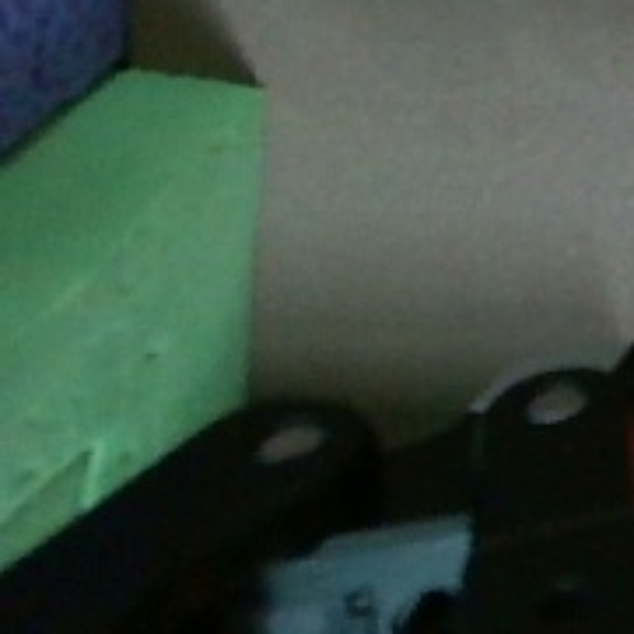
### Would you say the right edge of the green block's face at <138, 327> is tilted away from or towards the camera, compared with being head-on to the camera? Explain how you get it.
Normal (right, down, forward): x=0.94, y=0.21, z=-0.28
Result: Away

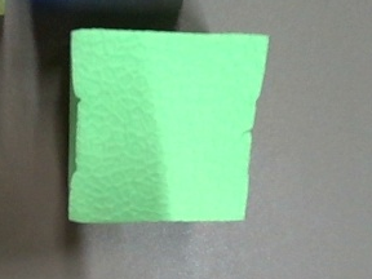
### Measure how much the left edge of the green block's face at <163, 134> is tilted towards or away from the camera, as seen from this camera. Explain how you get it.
Normal (right, down, forward): x=0.18, y=0.21, z=-0.96
Result: 8 deg towards

